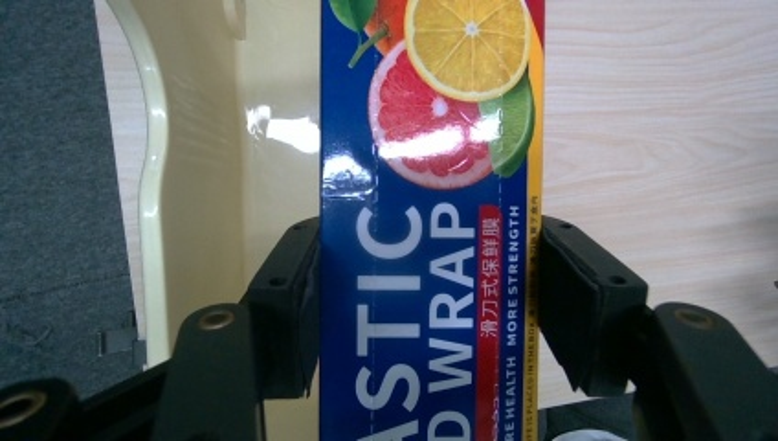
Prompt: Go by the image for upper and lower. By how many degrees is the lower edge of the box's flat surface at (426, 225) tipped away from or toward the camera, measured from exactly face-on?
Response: Away from the camera by 1 deg.

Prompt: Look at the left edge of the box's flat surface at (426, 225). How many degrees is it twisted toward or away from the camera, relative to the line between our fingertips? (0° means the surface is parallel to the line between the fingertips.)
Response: Toward the camera by 3 deg.

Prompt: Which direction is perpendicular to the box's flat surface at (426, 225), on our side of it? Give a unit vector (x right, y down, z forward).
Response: (0.06, 0.00, -1.00)

